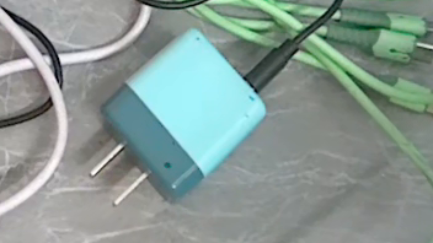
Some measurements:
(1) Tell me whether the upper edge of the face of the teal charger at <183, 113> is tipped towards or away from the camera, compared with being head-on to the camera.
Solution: away
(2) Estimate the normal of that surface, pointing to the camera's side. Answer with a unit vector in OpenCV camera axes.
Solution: x=0.14, y=-0.20, z=-0.97
